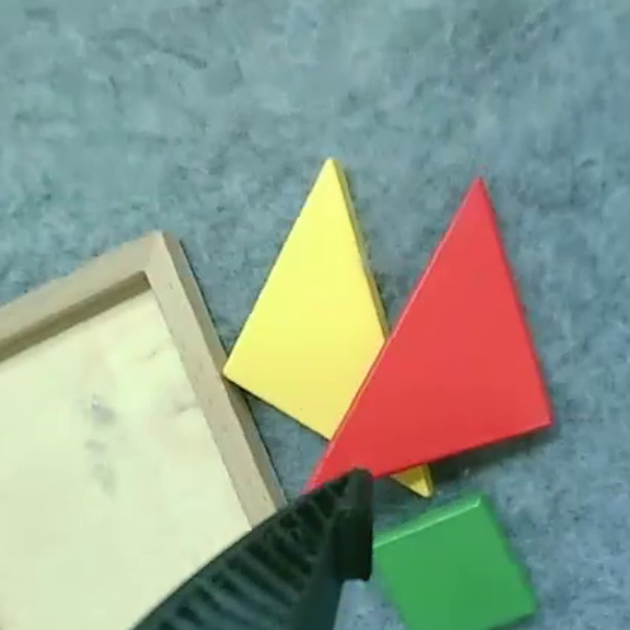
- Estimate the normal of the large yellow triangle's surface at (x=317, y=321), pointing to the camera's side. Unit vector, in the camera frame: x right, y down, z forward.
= x=-0.35, y=-0.03, z=-0.94
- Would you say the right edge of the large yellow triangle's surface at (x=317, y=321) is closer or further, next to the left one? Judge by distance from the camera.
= Closer.
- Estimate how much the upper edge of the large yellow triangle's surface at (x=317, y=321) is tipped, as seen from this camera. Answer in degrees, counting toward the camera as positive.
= -1
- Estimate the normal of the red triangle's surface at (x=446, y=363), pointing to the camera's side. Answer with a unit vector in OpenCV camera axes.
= x=-0.24, y=-0.10, z=-0.97
